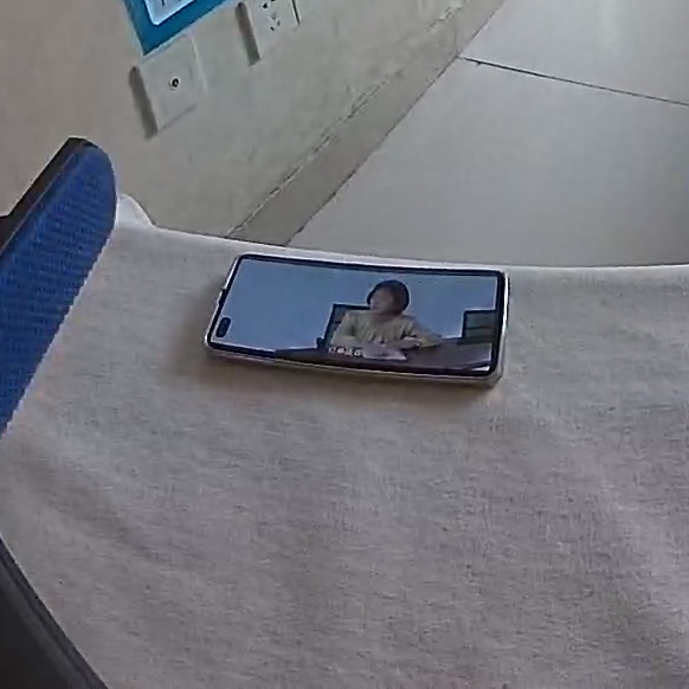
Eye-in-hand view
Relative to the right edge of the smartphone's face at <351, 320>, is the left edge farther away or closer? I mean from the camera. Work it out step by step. Normal (right, down, forward): (-0.15, -0.54, -0.83)
Result: farther away
